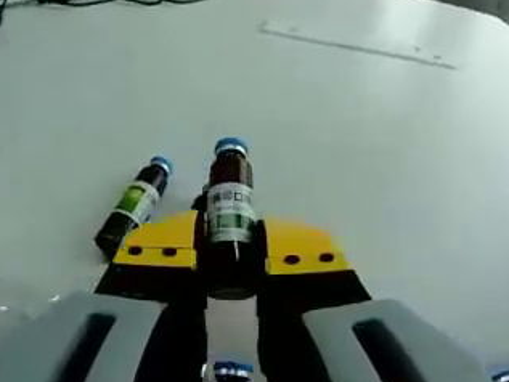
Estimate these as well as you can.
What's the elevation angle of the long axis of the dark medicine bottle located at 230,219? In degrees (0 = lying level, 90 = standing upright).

1 degree

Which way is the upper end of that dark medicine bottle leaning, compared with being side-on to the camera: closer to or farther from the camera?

farther

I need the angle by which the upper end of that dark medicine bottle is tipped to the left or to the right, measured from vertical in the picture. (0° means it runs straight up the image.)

right by 1 degree

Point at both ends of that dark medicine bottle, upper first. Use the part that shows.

232,138 and 229,299

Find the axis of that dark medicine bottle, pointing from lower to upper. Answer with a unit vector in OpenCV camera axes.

[-0.04, -0.74, 0.68]

